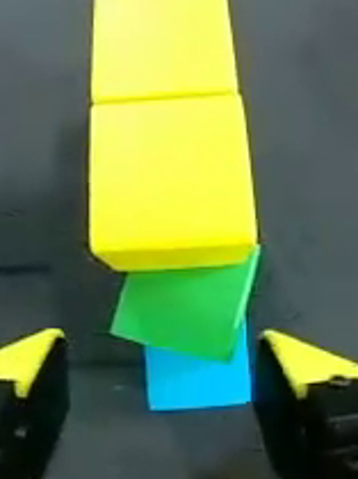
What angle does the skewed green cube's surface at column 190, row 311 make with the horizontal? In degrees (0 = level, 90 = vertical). 2 deg
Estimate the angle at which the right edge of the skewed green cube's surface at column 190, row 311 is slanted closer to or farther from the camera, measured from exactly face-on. 3 deg closer to the camera
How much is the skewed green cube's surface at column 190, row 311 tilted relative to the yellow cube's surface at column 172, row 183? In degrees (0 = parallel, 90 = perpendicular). 2 deg
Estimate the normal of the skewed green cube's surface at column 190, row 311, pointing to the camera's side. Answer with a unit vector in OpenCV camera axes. [-0.07, -0.18, -0.98]
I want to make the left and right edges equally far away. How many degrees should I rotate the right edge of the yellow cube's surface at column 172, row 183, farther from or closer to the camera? Turn it 3 deg farther from the camera
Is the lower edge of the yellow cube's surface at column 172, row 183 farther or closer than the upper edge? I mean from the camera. Closer
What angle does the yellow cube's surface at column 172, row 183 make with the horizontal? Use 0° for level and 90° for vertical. 2 deg
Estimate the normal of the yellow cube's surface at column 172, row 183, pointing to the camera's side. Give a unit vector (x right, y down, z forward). [-0.04, -0.20, -0.98]
